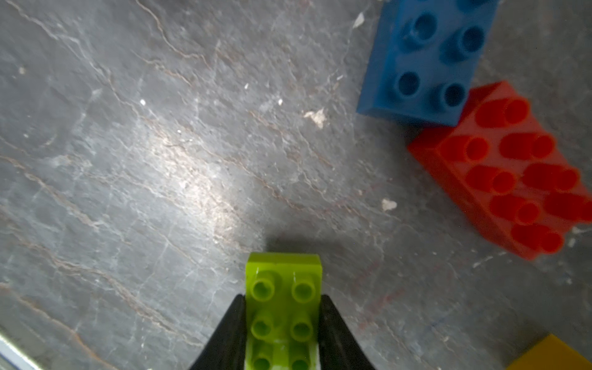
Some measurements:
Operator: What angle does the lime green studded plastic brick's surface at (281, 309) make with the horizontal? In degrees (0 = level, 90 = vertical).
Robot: 9°.
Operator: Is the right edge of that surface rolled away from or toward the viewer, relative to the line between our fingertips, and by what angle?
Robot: 0°.
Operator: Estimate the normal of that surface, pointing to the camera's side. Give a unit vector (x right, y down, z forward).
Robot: (0.05, 0.05, -1.00)
